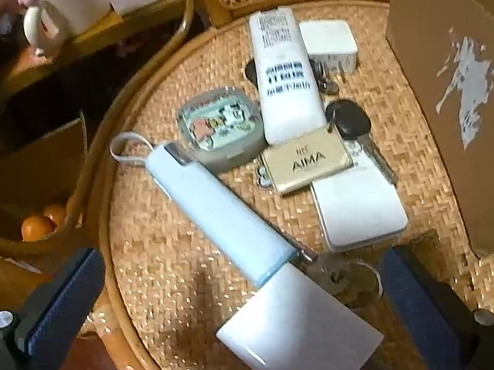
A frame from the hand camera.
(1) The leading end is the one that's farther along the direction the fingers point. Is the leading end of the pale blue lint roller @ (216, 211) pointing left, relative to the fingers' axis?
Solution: yes
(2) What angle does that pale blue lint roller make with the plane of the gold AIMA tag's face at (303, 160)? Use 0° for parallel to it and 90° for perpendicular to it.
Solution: 5°
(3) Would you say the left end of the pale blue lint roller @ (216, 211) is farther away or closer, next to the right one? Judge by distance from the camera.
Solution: farther away
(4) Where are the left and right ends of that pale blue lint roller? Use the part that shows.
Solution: (153, 148) and (282, 271)
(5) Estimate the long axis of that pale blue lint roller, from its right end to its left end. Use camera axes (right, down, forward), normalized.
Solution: (-0.69, -0.58, 0.44)
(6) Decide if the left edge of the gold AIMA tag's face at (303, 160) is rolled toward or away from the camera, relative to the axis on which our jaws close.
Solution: away
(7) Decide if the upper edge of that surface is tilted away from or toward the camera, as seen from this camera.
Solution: away
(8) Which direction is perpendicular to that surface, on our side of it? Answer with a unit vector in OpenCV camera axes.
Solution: (-0.26, -0.24, -0.93)
